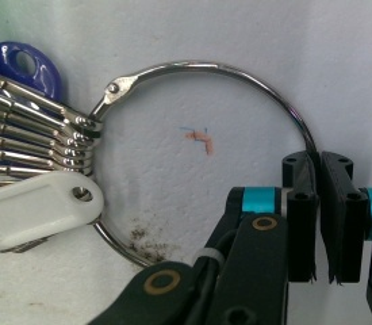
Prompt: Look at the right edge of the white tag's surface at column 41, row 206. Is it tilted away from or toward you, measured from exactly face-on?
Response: toward

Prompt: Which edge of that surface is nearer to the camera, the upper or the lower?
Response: upper

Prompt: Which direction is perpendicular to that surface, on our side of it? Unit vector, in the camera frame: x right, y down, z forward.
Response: (-0.21, 0.42, -0.88)

